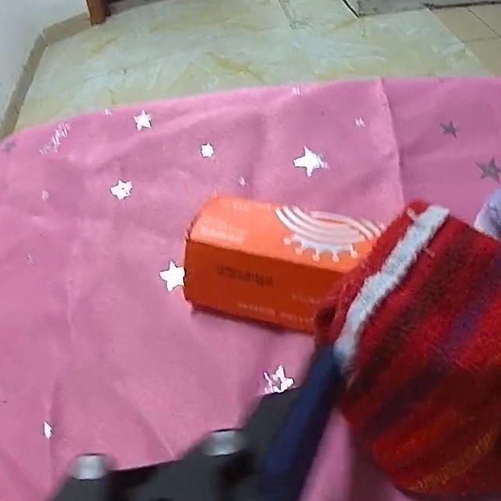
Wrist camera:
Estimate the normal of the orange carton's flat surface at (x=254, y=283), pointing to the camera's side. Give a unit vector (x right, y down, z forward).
(-0.40, 0.33, -0.85)
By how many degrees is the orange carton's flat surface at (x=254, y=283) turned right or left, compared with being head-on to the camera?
25° left
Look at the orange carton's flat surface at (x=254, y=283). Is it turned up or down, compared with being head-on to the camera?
down
